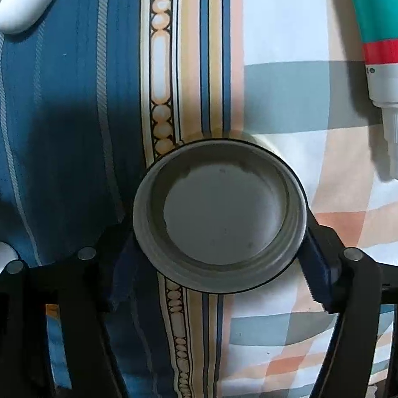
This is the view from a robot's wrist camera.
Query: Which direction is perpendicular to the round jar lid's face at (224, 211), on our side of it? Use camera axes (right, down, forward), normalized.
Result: (-0.09, 0.25, -0.96)
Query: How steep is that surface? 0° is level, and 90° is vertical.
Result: 11 degrees
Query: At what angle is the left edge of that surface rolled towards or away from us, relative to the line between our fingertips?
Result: 1 degree away
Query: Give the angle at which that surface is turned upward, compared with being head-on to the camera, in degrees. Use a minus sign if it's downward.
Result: -17
